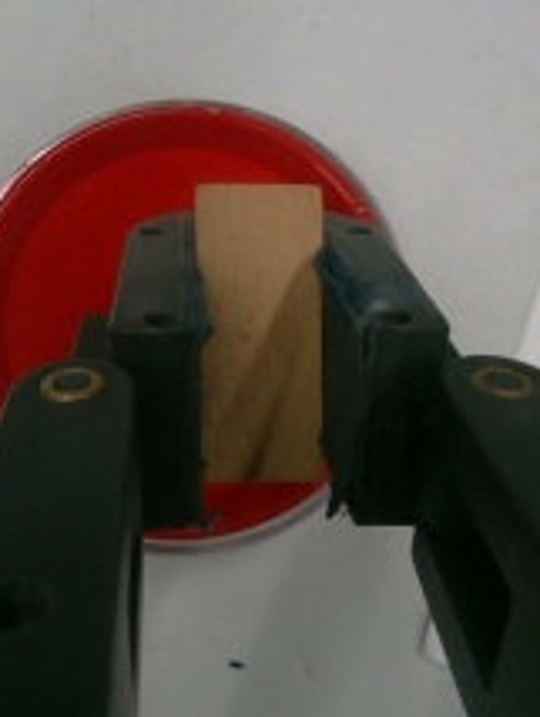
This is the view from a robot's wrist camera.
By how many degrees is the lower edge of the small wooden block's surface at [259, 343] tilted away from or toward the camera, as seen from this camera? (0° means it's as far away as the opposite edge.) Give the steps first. Normal (right, down, forward): (0.09, 0.19, -0.98)
Result: 10 degrees away.
